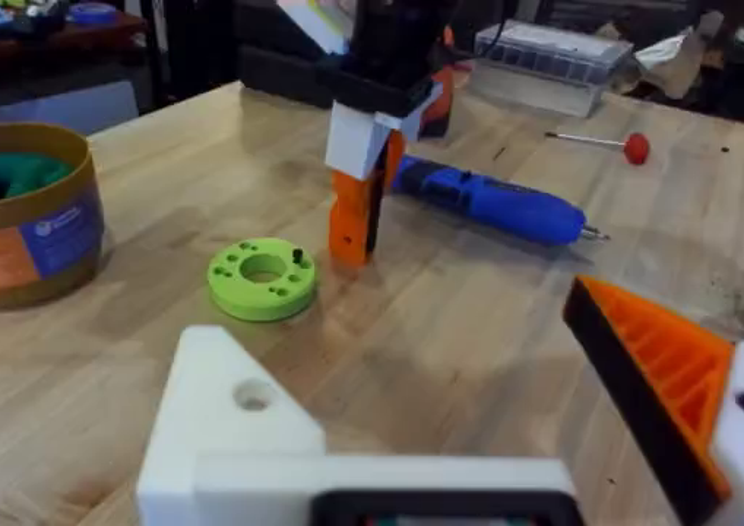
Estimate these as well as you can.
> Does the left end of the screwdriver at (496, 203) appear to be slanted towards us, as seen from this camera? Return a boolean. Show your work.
Ends: left (395, 171); right (608, 239)
Axis, right to left (right, down, forward): (-0.86, -0.36, 0.37)
Result: False
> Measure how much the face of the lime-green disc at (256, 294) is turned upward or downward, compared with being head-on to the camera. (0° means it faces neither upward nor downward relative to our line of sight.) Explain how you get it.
Normal (right, down, forward): (0.09, -0.78, -0.62)
Result: Up by 48°
